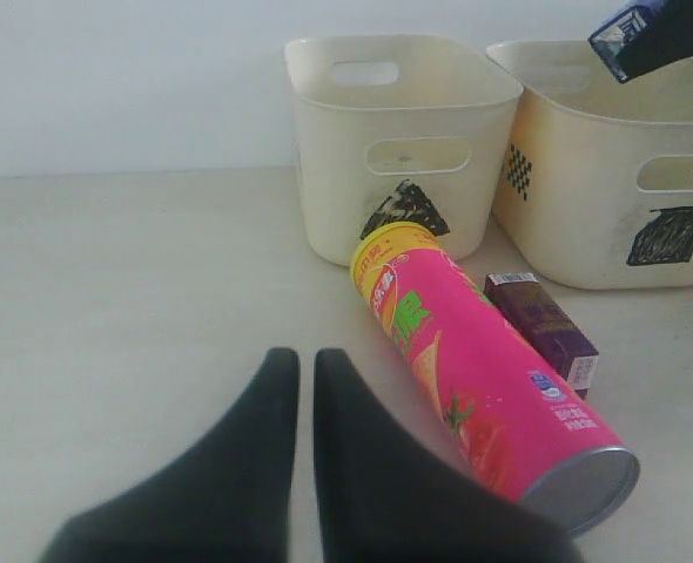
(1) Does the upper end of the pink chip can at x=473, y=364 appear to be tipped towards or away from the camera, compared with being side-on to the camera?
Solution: Away.
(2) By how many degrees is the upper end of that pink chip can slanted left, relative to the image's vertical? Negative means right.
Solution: 36
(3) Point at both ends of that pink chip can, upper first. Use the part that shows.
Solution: x=374, y=230 and x=593, y=526
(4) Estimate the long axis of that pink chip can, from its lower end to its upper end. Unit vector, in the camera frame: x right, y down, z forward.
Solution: [-0.32, -0.56, 0.77]
